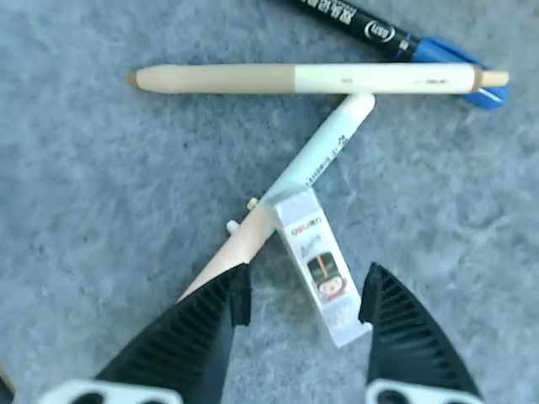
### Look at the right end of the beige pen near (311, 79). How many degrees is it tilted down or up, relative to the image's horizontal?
0°

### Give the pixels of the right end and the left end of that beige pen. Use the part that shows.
(508, 78) and (127, 80)

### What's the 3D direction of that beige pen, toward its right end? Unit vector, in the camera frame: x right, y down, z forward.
(0.99, 0.03, -0.14)

